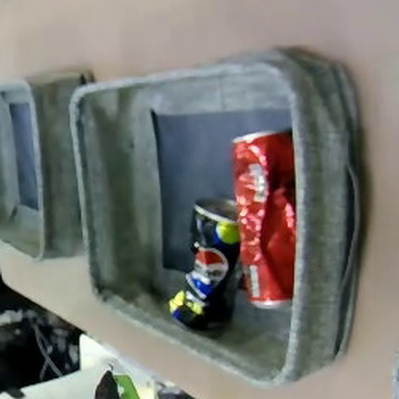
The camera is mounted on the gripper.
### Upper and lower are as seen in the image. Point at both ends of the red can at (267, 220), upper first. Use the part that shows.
(260, 133) and (268, 307)

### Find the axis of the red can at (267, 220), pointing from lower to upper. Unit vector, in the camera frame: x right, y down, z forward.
[-0.06, -1.00, 0.01]

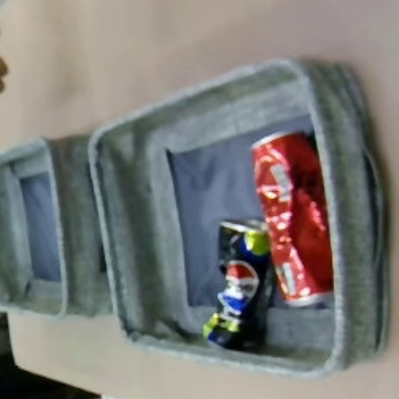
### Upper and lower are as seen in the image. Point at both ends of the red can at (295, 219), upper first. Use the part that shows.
(277, 134) and (307, 305)

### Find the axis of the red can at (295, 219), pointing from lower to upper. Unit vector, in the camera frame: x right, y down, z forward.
[-0.16, -0.97, 0.21]

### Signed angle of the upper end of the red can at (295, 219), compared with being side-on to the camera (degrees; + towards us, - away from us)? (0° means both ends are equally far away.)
-9

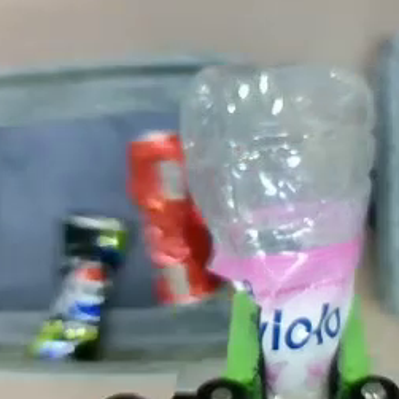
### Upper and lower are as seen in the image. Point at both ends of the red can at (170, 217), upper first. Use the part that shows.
(148, 132) and (194, 302)

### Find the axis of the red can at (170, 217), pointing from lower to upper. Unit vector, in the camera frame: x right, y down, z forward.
[-0.27, -0.96, 0.03]

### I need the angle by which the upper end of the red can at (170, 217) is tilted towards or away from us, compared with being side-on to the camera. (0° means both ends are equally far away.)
1 degree away

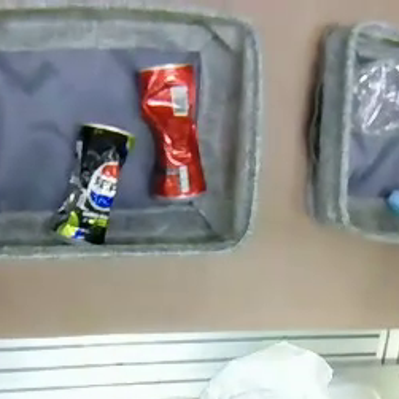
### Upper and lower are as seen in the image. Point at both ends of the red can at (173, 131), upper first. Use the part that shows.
(165, 65) and (181, 198)

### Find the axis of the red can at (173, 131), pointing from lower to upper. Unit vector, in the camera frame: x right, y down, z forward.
[-0.10, -0.99, -0.08]

